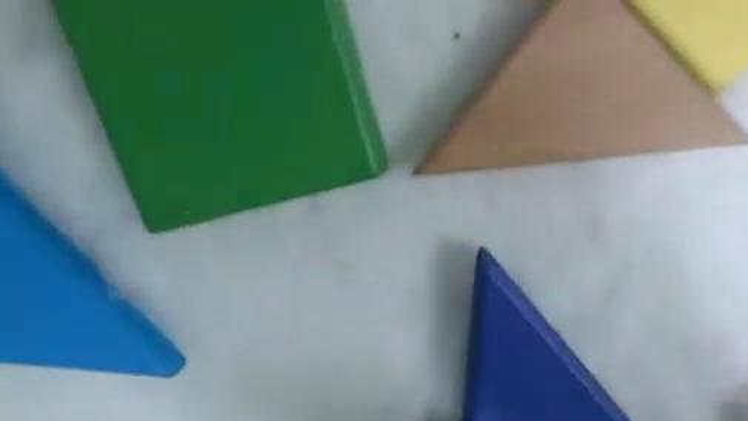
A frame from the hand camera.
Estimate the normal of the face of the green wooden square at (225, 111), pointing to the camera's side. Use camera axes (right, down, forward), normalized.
(-0.04, 0.16, -0.99)
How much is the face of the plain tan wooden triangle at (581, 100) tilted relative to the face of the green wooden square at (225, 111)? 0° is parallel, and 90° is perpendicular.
1°
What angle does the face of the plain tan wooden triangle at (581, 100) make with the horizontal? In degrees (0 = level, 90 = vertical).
2°
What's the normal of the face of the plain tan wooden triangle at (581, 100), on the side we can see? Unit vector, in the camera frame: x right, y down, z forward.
(-0.05, 0.18, -0.98)
